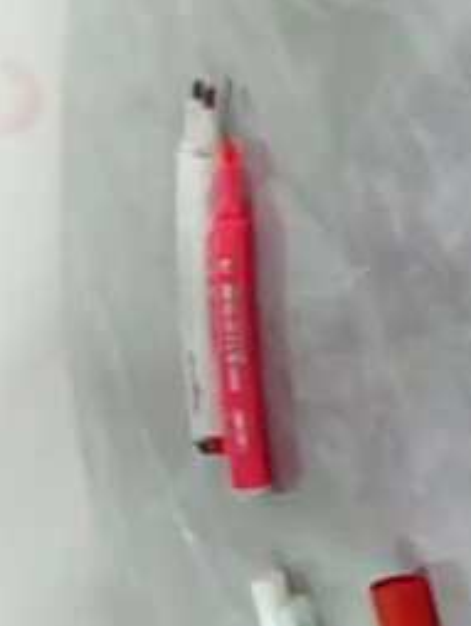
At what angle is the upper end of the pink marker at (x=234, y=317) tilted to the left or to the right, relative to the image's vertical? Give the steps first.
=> Ends: upper (x=230, y=141); lower (x=252, y=492)
Result: Left by 4 degrees
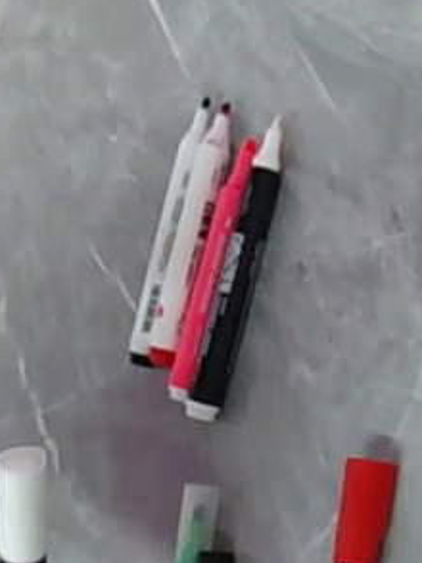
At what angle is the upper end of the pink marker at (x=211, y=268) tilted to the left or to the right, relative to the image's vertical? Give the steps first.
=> Ends: upper (x=248, y=137); lower (x=175, y=400)
Result: Right by 16 degrees
